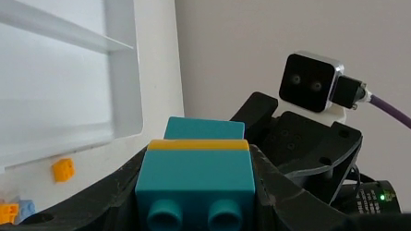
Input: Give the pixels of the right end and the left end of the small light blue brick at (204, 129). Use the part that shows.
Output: (244, 131) and (165, 127)
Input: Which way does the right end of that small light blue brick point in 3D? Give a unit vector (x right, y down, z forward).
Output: [1.00, 0.05, -0.02]
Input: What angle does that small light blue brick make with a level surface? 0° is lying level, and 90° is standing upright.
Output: 78 deg
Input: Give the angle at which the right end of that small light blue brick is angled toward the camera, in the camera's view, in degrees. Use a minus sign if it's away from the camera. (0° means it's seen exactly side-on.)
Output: 1
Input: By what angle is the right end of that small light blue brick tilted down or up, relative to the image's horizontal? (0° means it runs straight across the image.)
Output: 3 deg down
